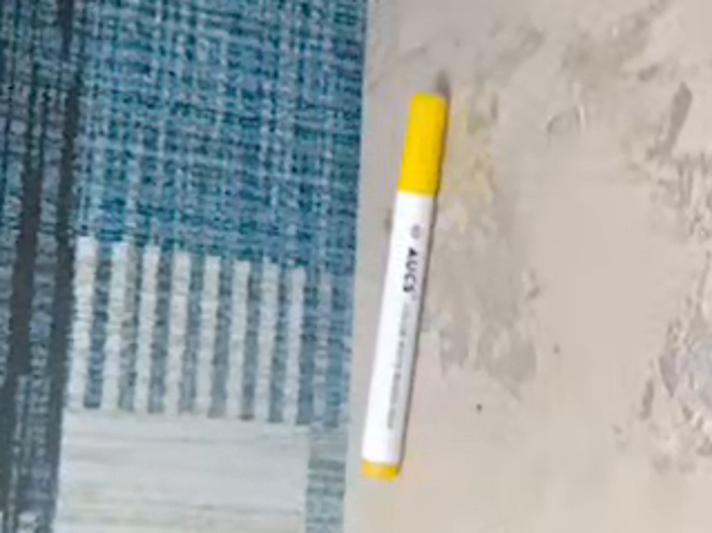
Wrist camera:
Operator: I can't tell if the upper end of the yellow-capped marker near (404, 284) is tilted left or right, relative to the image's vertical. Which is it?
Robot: Right
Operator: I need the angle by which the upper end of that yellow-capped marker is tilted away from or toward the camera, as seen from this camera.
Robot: Toward the camera by 3°
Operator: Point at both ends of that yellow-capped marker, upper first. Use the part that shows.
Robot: (431, 91) and (377, 477)
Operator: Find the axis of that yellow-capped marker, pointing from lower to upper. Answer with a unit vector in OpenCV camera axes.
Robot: x=0.15, y=-0.99, z=-0.04
